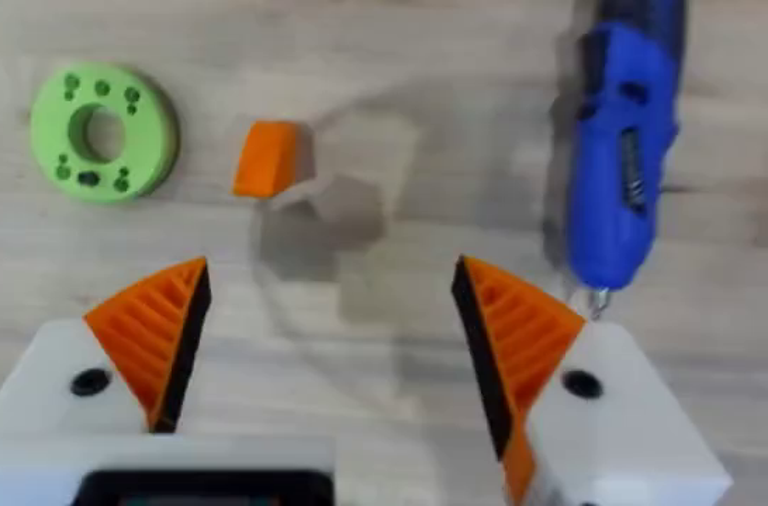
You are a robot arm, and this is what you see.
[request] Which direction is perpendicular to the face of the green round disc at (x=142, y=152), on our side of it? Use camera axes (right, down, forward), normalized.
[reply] x=0.05, y=0.21, z=-0.98
